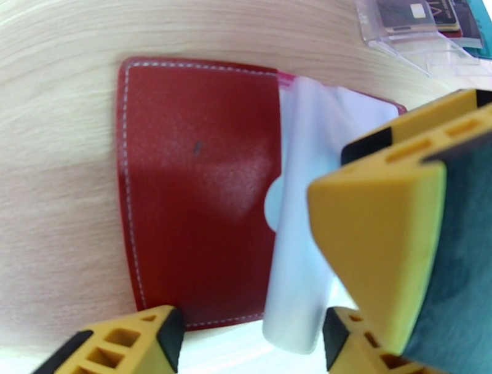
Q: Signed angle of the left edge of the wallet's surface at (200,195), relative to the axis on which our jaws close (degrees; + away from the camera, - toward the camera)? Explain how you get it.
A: Normal (right, down, forward): [0.34, 0.11, -0.93]
Line between the fingertips: [1.00, 0.00, 0.00]
Result: -20
